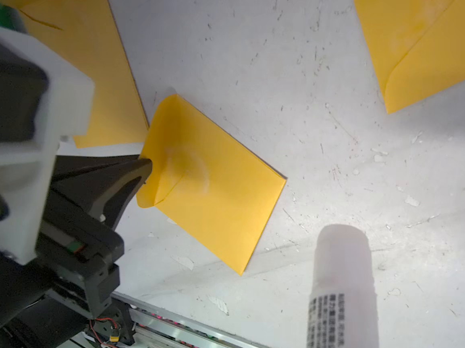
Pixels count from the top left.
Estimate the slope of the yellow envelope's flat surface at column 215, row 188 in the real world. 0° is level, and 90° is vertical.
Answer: 0°
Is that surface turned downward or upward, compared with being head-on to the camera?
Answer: down
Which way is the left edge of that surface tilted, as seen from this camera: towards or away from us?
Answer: away
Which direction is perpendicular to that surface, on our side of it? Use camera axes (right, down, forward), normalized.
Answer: x=-0.62, y=0.24, z=-0.75
